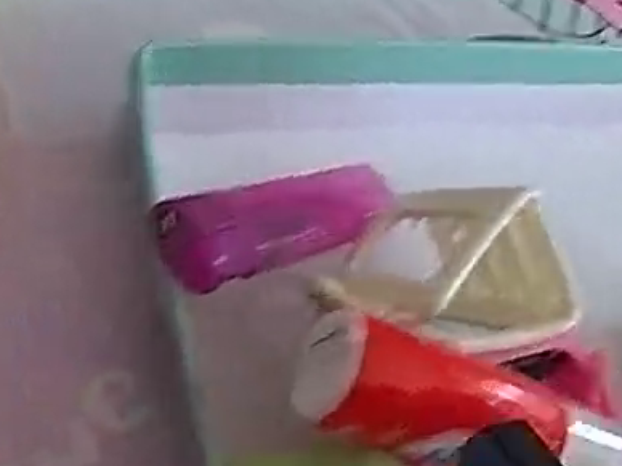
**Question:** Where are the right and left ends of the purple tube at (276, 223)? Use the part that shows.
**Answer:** (391, 189) and (160, 256)

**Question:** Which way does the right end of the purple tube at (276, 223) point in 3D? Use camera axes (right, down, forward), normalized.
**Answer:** x=0.61, y=-0.19, z=0.77

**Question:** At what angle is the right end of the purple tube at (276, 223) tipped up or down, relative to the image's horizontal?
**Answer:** 16 degrees up

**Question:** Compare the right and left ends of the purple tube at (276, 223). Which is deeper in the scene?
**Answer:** Right

